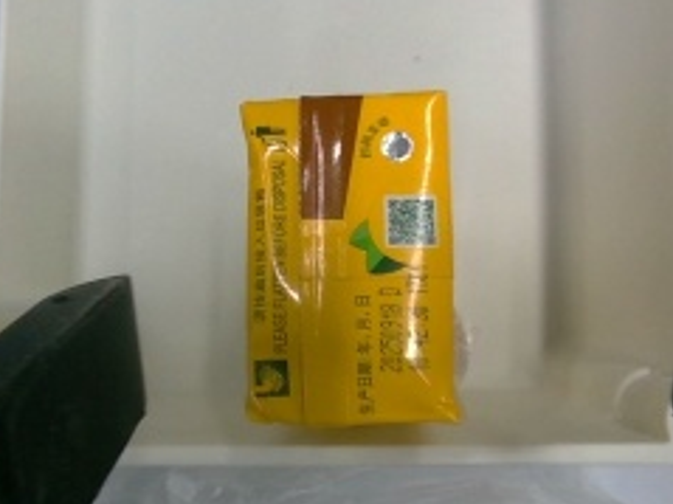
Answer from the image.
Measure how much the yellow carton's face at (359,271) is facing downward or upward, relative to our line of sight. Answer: 6 degrees up
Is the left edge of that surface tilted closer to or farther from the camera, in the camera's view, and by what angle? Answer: 2 degrees farther
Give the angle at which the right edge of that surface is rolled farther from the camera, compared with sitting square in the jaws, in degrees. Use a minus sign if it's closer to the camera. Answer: -1
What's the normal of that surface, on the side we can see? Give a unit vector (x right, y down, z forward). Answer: [-0.06, -0.14, -0.99]
